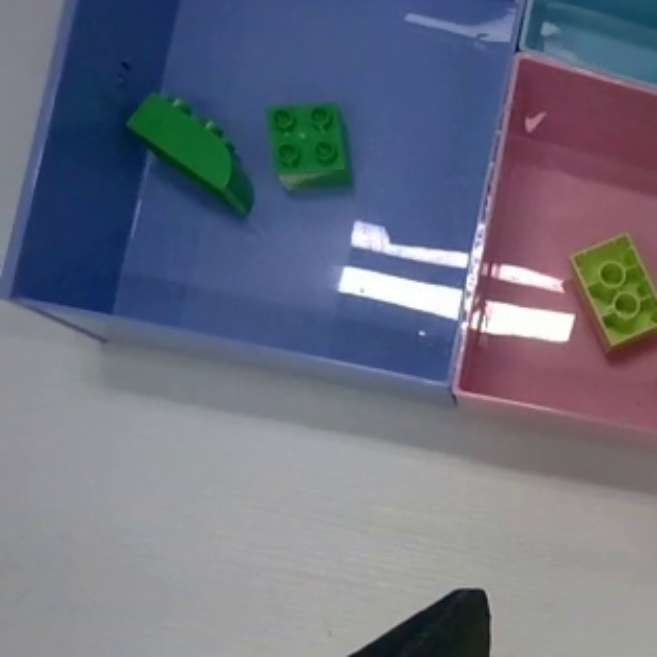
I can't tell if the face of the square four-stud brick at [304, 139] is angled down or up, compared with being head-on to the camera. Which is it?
up
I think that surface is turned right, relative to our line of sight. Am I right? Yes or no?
no
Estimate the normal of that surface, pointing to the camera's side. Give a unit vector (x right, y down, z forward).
x=-0.20, y=-0.24, z=-0.95
